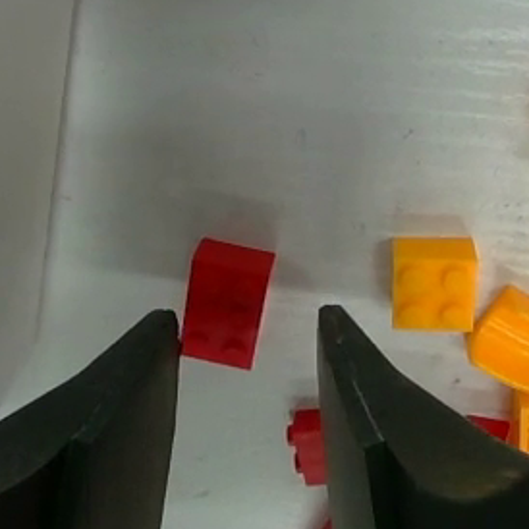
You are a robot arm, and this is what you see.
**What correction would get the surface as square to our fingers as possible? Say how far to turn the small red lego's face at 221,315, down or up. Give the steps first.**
Normal (right, down, forward): [-0.15, 0.34, -0.93]
Fingers: [0.00, -0.80, 0.60]
Result: turn it 33 degrees down

